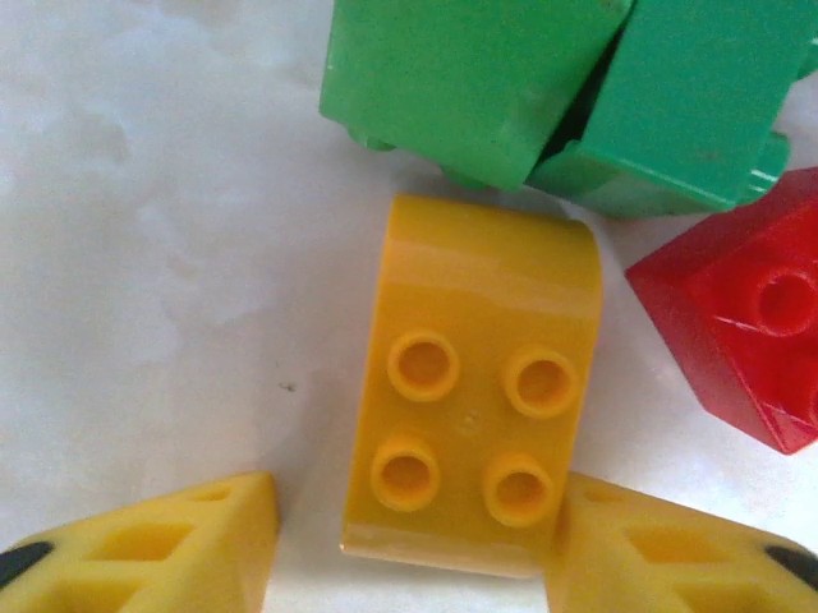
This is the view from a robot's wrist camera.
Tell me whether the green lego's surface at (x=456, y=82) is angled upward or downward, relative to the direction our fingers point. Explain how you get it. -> Normal (right, down, forward): (-0.25, 0.71, -0.66)
Fingers: (-0.01, -0.43, 0.90)
Result: Downward
